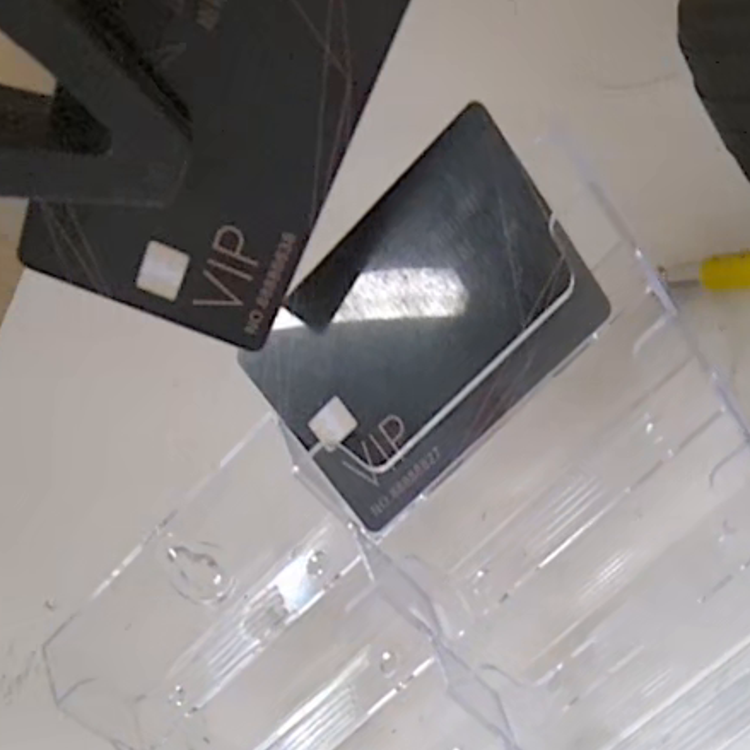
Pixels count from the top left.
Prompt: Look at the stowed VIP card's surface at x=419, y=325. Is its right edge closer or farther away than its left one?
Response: closer

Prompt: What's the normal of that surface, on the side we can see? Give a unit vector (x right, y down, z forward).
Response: x=-0.29, y=-0.06, z=-0.95

